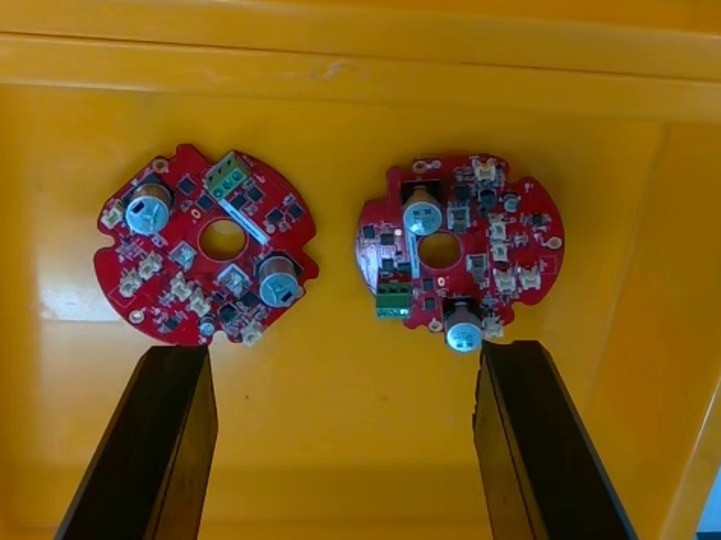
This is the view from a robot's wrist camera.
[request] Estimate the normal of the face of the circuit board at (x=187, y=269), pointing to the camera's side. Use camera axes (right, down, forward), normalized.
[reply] (0.20, 0.48, -0.86)
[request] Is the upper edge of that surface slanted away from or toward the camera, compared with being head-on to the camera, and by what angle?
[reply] 28 deg toward
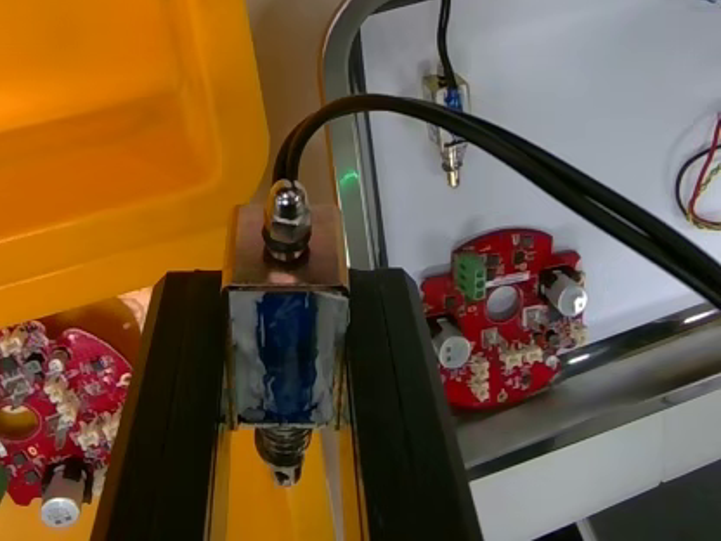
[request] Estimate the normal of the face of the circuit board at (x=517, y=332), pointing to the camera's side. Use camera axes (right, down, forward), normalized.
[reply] (0.34, 0.47, -0.82)
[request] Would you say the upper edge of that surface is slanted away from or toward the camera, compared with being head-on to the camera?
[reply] Toward
